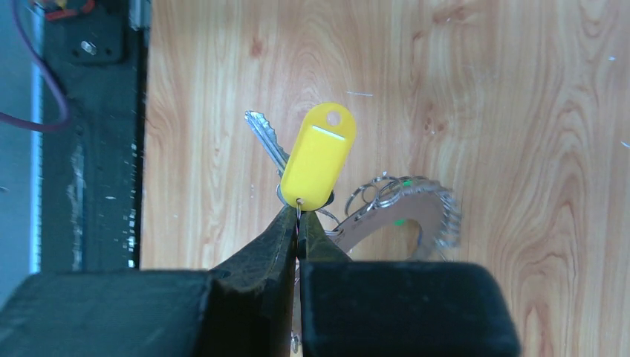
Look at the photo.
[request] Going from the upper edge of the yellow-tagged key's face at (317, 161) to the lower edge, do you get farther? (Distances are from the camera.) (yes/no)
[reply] yes
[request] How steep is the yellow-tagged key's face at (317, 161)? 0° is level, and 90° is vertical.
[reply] 19°
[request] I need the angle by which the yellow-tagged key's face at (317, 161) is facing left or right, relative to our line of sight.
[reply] 6° left
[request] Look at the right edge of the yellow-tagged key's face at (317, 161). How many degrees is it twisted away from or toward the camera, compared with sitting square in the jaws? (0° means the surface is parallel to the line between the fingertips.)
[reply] 6° toward the camera
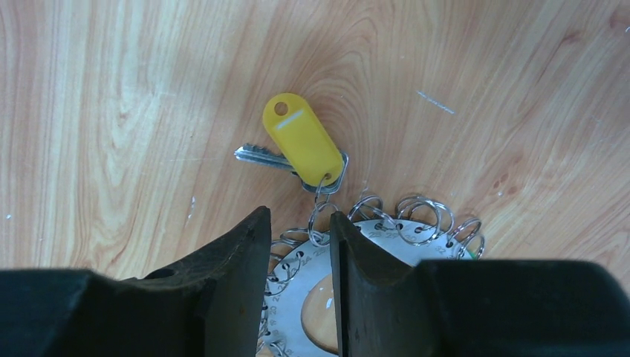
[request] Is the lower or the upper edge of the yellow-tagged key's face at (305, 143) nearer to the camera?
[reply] the upper edge
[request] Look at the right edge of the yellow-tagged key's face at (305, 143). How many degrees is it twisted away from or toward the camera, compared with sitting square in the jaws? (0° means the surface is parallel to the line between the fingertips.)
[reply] 8° away from the camera
